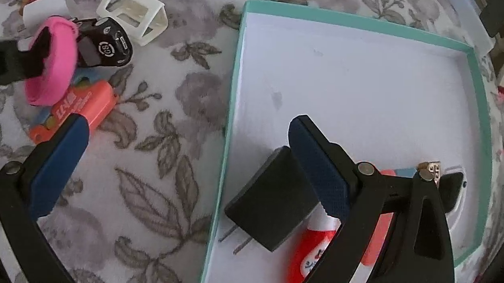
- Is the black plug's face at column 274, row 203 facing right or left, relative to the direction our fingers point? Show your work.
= Normal (right, down, forward): x=0.09, y=-0.11, z=-0.99
Fingers: x=-0.24, y=-0.60, z=0.76
Result: left
